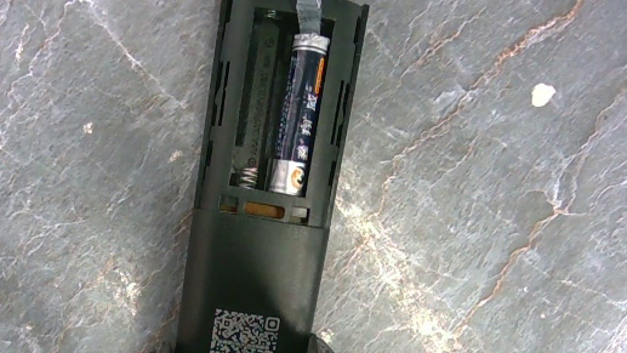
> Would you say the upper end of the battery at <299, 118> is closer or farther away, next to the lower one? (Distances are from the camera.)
Farther away.
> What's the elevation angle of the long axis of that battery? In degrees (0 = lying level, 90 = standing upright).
1 degree.
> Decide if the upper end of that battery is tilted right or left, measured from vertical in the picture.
Right.
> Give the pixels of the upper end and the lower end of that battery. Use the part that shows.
<314, 33> and <285, 194>
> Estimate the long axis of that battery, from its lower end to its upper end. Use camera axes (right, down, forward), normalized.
[0.17, -0.98, 0.08]
